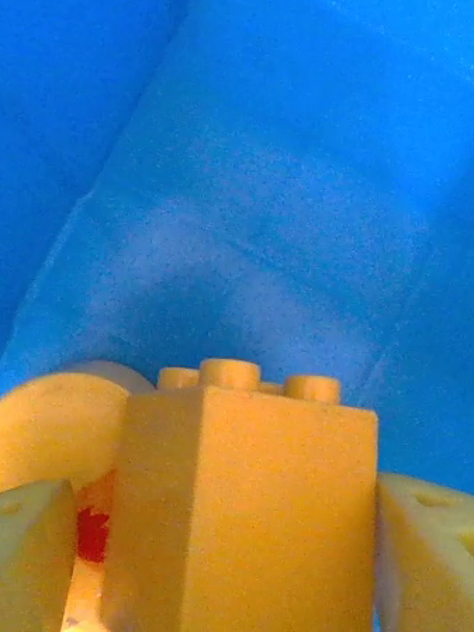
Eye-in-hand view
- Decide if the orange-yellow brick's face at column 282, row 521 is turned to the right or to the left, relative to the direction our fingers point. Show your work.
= Normal (right, down, forward): (0.45, -0.15, -0.88)
Fingers: (-0.04, -0.46, 0.89)
Result: Right.
